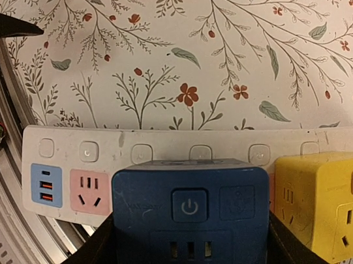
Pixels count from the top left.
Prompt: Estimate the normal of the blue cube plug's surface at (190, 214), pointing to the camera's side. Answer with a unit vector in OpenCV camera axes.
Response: [-0.10, -0.15, -0.98]

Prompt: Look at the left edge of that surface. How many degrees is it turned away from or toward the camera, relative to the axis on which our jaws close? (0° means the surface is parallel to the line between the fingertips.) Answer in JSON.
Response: {"direction": "away", "degrees": 2}

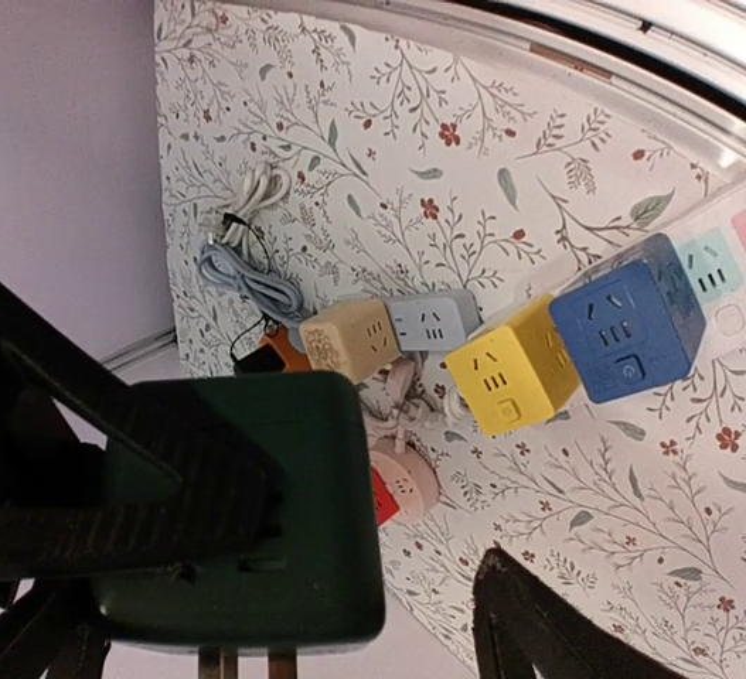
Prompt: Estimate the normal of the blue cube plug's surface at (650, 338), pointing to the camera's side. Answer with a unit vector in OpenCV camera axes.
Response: [-0.67, 0.36, -0.64]

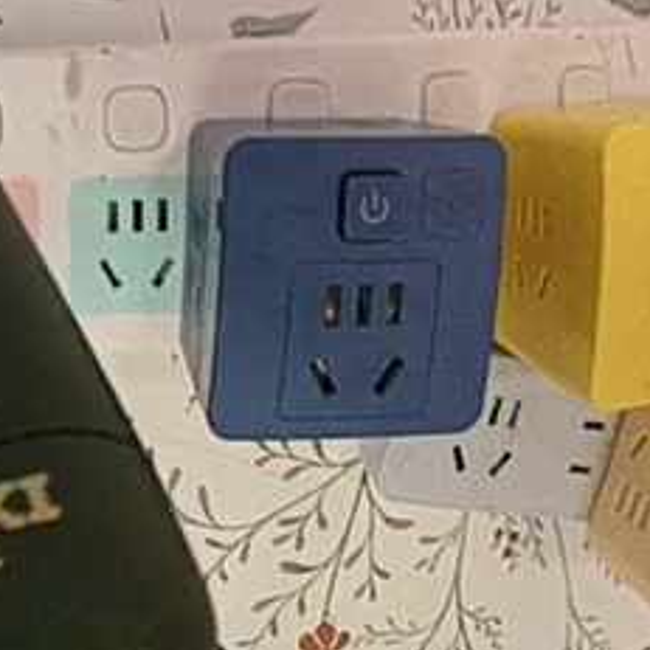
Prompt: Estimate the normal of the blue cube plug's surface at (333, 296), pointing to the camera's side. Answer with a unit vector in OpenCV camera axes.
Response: [0.24, 0.25, -0.94]

